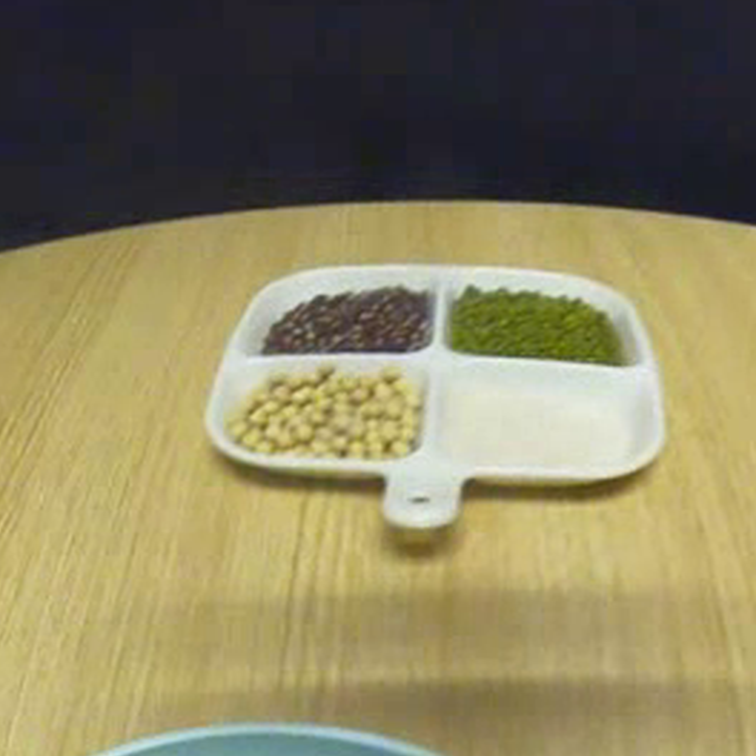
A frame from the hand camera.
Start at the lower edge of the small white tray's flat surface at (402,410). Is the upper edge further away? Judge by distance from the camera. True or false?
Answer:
True
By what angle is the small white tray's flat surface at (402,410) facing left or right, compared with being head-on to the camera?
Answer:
6° left
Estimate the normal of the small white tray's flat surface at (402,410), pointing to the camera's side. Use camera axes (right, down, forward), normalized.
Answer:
(-0.09, -0.80, -0.59)
